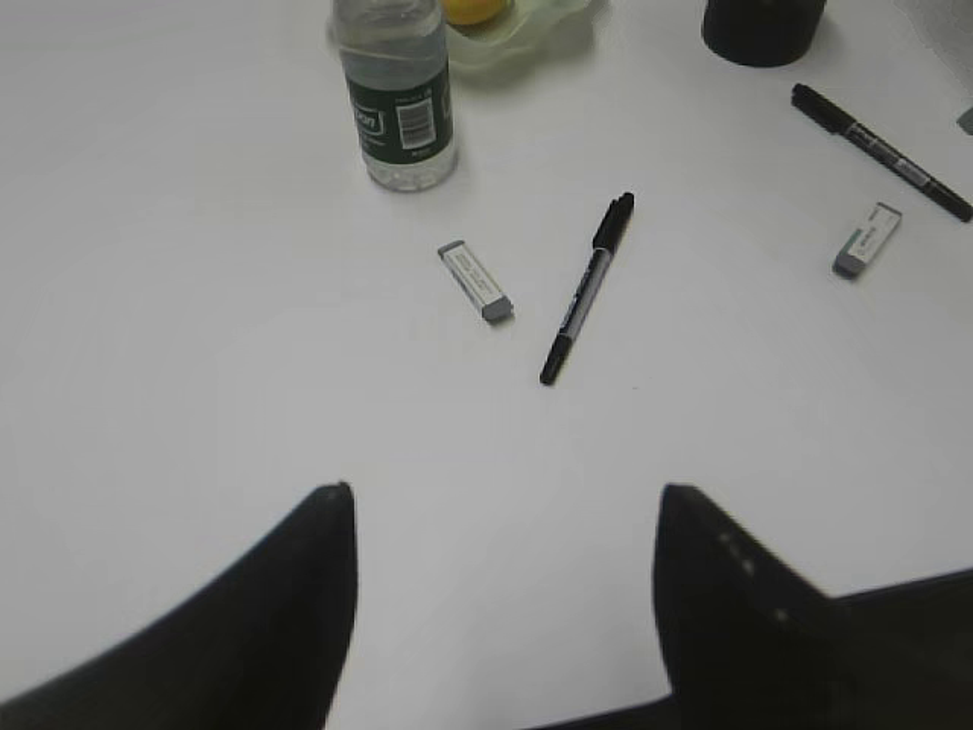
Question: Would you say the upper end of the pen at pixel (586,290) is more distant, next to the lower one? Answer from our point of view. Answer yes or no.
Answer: yes

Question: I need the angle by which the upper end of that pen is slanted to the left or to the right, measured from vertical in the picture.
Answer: 23° right

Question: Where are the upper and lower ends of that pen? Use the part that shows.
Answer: (628,192) and (546,385)

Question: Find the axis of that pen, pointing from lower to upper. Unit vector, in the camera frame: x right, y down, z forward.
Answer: x=0.38, y=-0.80, z=0.46

